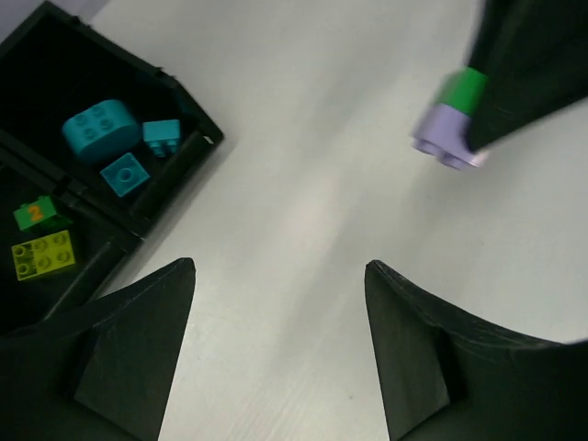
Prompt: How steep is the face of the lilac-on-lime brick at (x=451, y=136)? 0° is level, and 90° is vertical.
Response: 30°.

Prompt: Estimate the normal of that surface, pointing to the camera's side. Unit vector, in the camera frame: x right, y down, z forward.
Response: [-0.18, 0.22, -0.96]

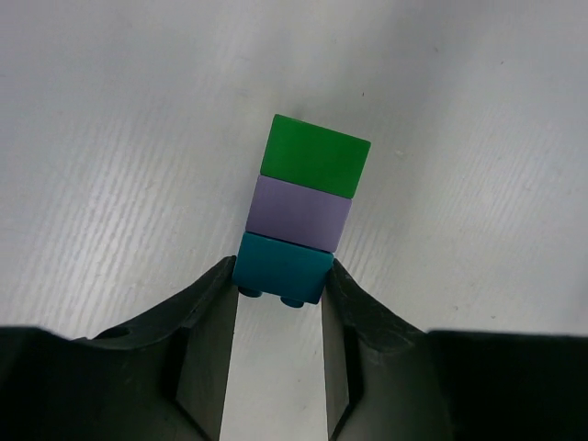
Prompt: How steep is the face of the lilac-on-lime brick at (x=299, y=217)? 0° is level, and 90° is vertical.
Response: 7°.

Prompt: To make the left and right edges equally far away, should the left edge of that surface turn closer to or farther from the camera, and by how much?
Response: Turn it 4° farther from the camera.

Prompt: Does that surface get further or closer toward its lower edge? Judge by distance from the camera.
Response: Further.

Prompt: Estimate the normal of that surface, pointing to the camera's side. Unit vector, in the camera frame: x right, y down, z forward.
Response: [0.06, 0.21, -0.98]

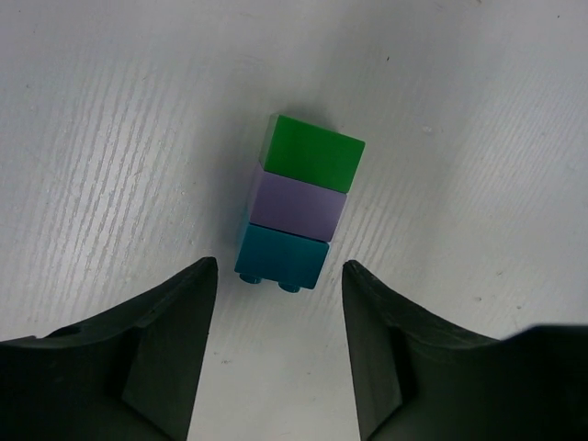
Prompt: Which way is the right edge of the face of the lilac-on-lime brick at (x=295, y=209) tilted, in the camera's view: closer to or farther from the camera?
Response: Farther from the camera.

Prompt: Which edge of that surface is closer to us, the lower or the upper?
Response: The upper edge.

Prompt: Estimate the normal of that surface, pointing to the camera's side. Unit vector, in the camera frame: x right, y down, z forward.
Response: [0.14, 0.28, -0.95]

